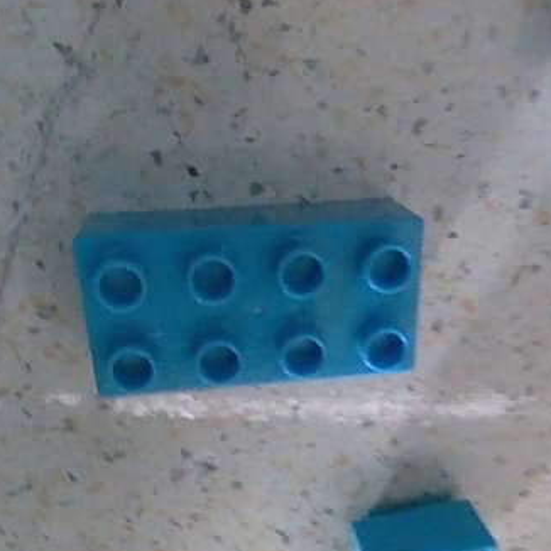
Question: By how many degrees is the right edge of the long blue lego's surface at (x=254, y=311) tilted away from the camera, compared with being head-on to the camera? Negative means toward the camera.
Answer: 6

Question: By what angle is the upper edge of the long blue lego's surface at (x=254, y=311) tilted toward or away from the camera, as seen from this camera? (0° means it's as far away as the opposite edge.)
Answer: toward by 17 degrees

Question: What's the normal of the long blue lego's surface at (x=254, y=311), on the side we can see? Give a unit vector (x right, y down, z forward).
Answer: (0.12, 0.24, -0.96)

